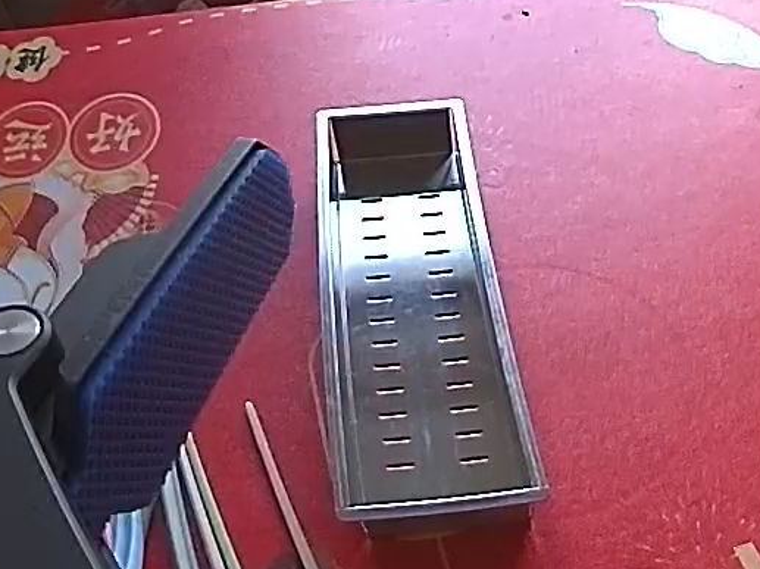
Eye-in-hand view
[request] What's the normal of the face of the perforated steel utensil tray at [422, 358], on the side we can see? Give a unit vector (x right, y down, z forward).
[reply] [-0.11, -0.61, -0.79]
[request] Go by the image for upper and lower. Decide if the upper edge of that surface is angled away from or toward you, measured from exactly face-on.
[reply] away
